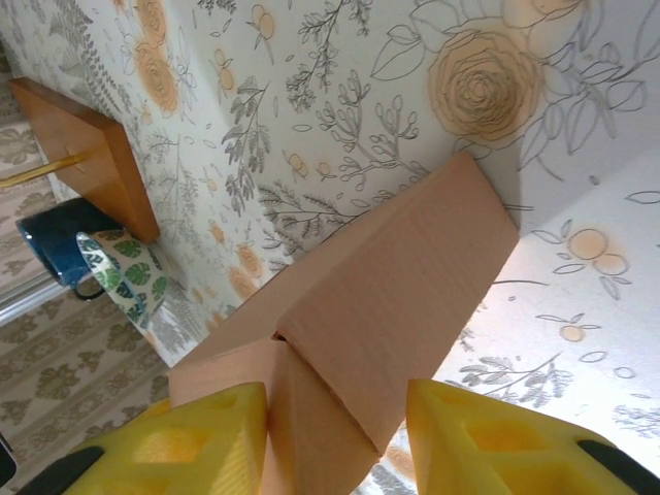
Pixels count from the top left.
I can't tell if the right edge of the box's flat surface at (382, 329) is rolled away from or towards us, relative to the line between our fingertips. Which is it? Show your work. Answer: Normal (right, down, forward): (0.54, -0.23, -0.81)
Line between the fingertips: (1.00, -0.02, -0.01)
Result: Away.
